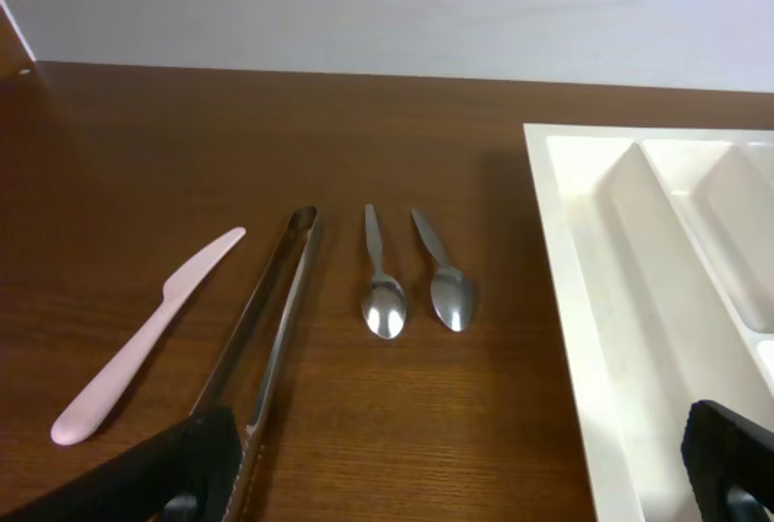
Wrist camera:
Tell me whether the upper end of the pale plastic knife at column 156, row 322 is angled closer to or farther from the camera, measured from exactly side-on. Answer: farther
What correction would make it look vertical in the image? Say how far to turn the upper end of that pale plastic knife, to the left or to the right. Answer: turn it 37 degrees left
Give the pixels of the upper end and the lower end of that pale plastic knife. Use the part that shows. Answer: column 232, row 221 and column 62, row 445
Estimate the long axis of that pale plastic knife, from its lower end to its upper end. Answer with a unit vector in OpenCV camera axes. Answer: (0.21, -0.66, 0.72)
